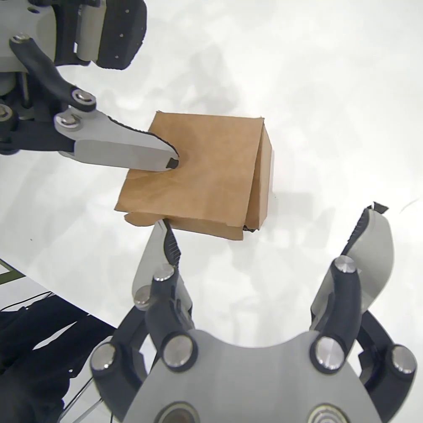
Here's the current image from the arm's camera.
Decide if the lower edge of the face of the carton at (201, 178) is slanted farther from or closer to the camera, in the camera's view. Closer
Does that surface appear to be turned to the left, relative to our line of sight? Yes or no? Yes
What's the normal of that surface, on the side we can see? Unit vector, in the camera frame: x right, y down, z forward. [-0.27, -0.33, -0.90]
